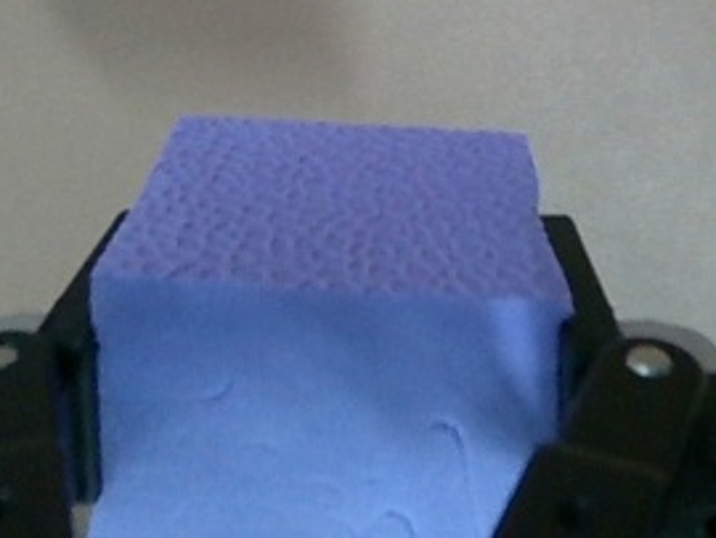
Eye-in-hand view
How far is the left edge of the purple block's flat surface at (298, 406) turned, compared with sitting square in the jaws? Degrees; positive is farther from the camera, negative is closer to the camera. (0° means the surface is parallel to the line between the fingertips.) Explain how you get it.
Normal (right, down, forward): x=-0.01, y=0.39, z=-0.92
Line between the fingertips: x=1.00, y=-0.01, z=-0.06
Result: -2

